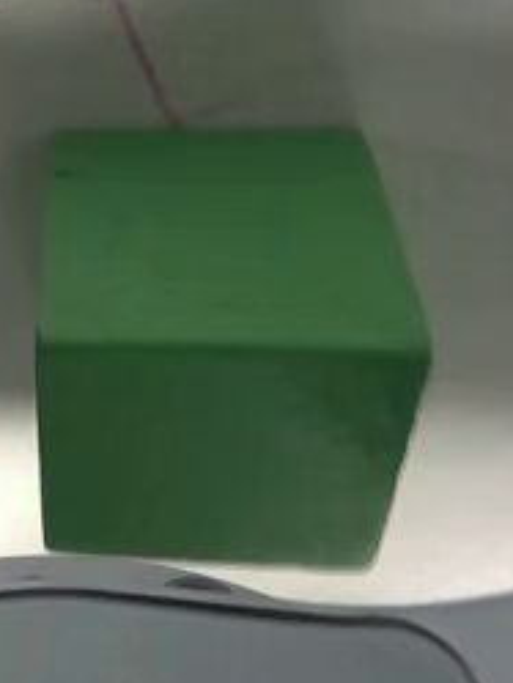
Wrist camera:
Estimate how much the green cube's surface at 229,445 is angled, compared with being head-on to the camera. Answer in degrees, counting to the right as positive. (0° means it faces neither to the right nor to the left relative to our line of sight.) 6
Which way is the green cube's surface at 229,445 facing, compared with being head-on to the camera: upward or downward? down
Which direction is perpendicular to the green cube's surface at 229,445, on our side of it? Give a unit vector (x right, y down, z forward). x=0.10, y=0.67, z=-0.74
